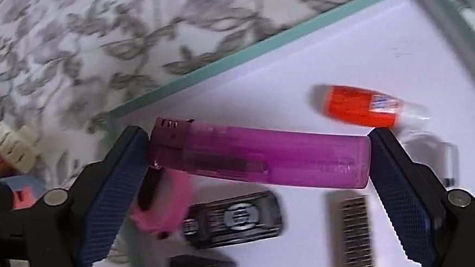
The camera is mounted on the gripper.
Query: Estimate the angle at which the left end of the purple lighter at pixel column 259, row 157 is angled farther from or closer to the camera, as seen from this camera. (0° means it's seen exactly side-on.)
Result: 7° farther from the camera.
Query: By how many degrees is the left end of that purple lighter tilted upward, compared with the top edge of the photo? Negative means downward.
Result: 7
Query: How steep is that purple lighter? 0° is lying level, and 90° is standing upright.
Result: 8°.
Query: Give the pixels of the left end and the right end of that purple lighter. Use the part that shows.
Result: column 150, row 139 and column 369, row 166
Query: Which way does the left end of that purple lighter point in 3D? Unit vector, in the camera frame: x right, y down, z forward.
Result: (-0.97, -0.13, 0.18)
